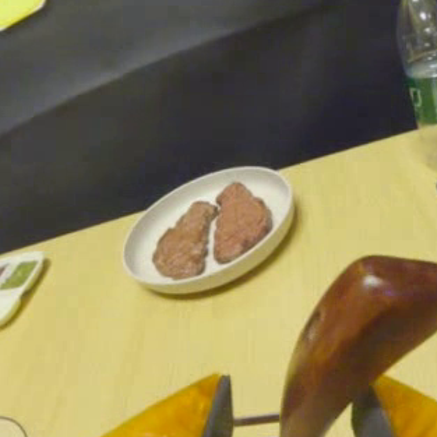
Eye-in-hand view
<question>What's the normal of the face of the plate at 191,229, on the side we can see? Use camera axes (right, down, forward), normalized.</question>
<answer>x=-0.44, y=-0.73, z=-0.53</answer>
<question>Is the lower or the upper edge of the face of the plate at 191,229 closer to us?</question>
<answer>the lower edge</answer>
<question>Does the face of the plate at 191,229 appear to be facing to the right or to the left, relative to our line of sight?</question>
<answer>to the left</answer>
